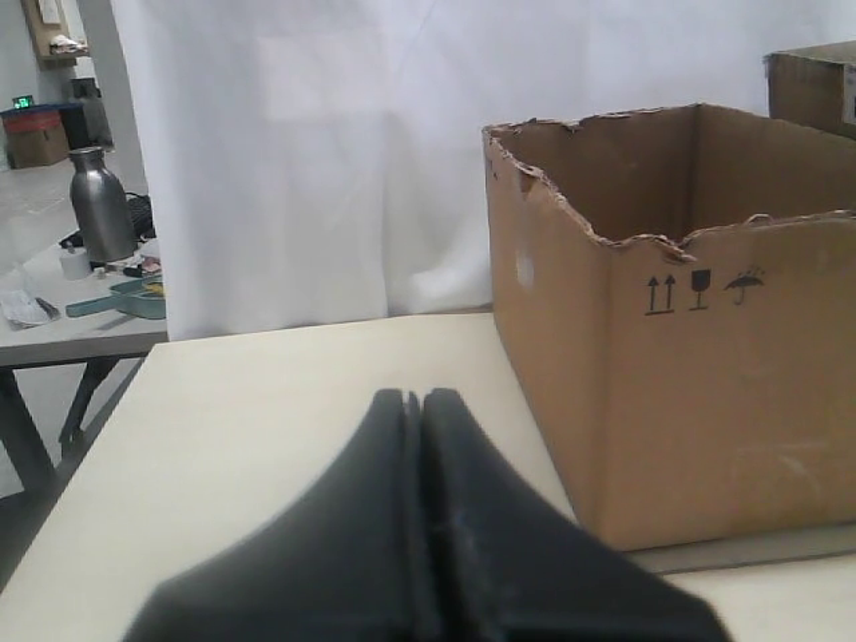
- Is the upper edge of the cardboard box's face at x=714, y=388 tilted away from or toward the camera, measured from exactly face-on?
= Toward.
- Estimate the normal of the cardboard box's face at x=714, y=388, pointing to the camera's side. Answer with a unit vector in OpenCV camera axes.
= [0.04, 0.50, -0.86]
